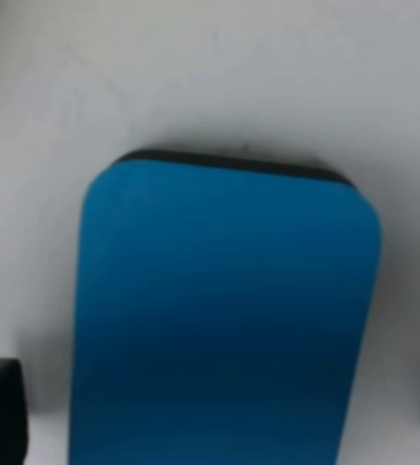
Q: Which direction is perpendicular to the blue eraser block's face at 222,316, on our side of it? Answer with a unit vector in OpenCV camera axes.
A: (-0.01, 0.26, -0.96)
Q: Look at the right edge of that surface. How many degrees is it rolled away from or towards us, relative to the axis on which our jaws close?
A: Towards by 2 degrees.
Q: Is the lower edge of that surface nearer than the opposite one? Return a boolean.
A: False
